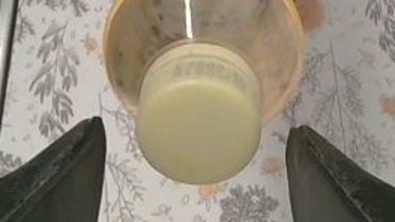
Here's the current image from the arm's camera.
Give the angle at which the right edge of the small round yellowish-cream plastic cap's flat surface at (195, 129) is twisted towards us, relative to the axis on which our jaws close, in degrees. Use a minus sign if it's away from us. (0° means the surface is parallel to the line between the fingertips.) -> -1
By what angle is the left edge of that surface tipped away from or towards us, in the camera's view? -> towards us by 1°
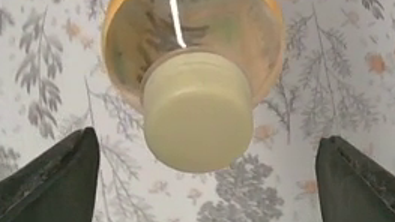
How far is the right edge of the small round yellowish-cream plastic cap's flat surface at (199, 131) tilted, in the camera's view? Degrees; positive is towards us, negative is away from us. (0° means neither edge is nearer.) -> -3
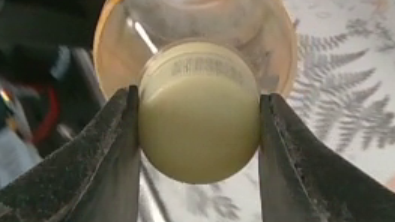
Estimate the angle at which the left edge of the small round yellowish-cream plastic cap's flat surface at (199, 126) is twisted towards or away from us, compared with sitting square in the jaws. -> towards us by 4°
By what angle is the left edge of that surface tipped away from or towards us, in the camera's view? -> towards us by 3°
